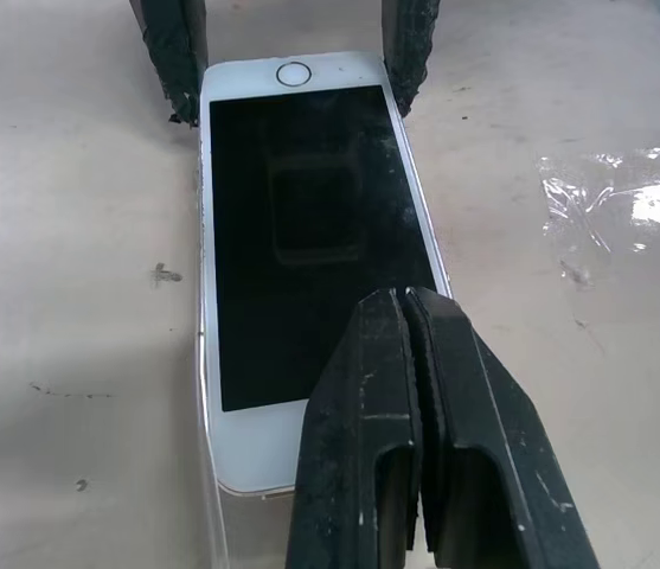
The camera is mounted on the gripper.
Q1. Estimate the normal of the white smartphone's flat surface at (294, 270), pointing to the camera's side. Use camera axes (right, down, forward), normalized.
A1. x=-0.01, y=-0.48, z=-0.88

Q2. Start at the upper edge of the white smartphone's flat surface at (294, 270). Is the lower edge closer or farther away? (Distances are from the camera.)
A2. closer

